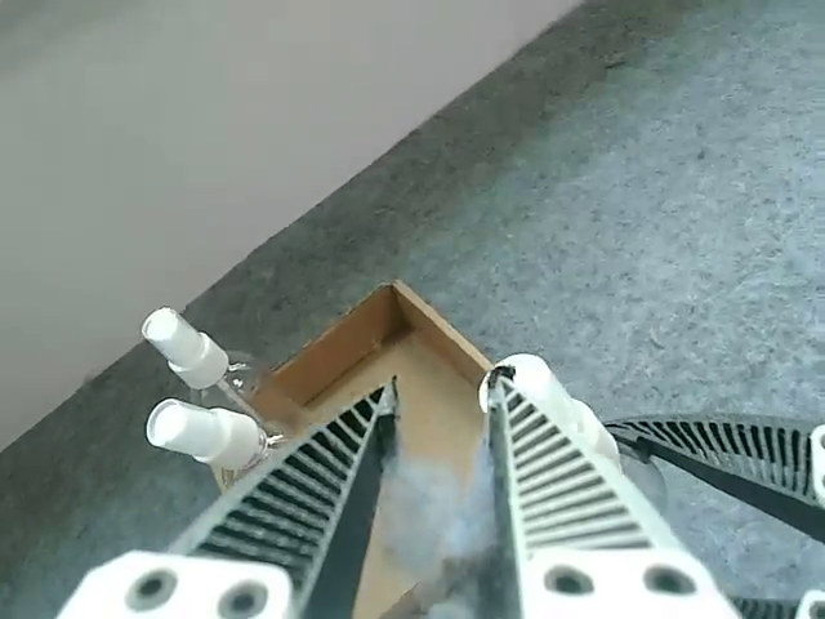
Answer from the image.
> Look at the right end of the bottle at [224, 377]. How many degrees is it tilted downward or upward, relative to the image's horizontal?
Downward by 34°
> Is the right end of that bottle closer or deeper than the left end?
Deeper
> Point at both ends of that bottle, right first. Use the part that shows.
[300, 428] and [143, 322]
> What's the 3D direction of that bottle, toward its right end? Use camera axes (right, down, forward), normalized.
[0.41, 0.52, 0.75]
